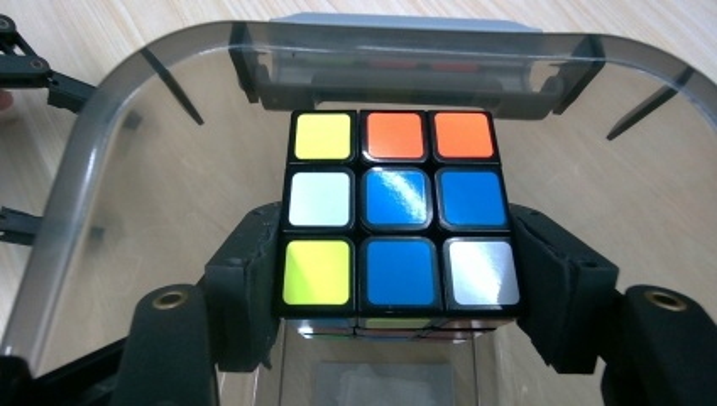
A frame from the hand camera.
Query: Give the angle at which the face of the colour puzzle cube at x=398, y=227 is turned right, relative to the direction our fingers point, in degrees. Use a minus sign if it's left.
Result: 0
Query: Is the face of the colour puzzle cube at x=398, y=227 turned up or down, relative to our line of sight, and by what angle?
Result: Up by 18 degrees
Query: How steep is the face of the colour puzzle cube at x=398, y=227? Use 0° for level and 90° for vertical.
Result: 4 degrees
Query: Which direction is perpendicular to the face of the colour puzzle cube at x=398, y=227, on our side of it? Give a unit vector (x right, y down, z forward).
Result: x=0.00, y=-0.36, z=-0.93
